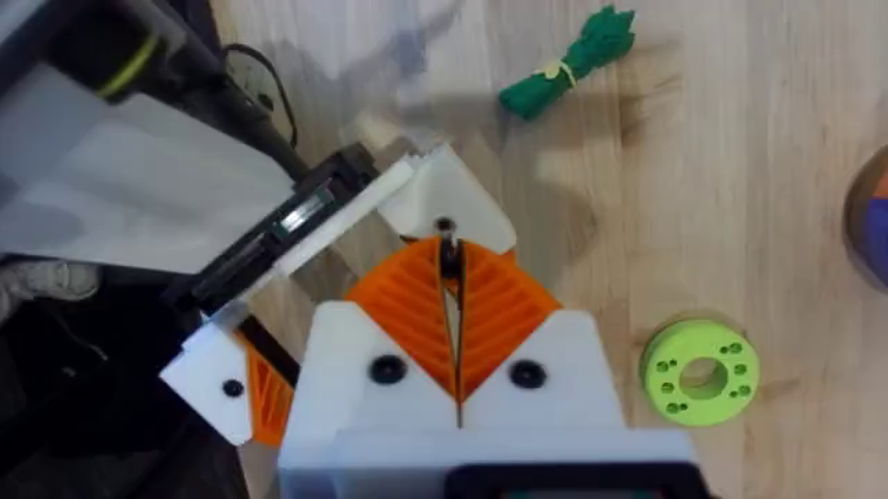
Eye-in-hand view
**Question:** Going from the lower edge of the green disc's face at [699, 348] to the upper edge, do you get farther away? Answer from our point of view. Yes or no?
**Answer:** No

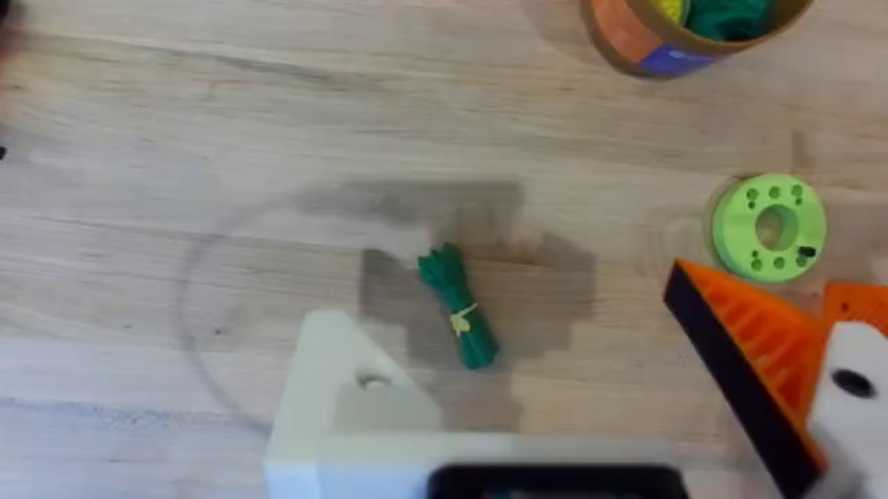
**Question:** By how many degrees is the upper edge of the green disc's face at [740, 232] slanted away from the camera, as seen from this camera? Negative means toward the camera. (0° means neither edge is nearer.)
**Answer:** 2

